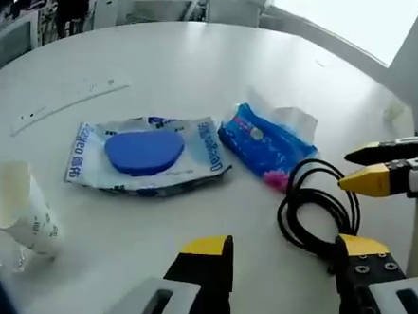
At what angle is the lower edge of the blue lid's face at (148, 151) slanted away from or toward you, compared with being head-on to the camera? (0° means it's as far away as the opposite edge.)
toward by 45 degrees
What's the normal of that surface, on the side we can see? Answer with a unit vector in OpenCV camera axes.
[0.10, -0.69, -0.72]
